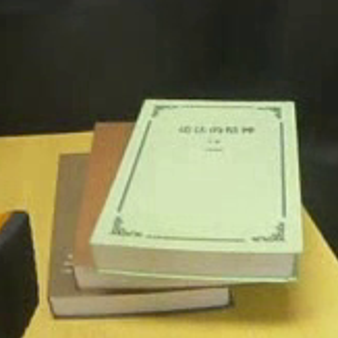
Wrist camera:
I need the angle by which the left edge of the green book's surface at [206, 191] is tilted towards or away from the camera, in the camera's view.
Away by 12°
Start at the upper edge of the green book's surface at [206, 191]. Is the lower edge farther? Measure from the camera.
No
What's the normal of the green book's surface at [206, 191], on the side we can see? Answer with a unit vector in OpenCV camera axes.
(-0.18, -0.73, -0.66)
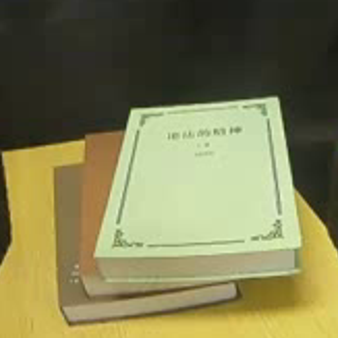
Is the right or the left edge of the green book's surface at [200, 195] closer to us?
Right
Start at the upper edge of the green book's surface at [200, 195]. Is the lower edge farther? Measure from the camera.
No
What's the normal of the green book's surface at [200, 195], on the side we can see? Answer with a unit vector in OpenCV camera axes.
(-0.25, -0.68, -0.69)
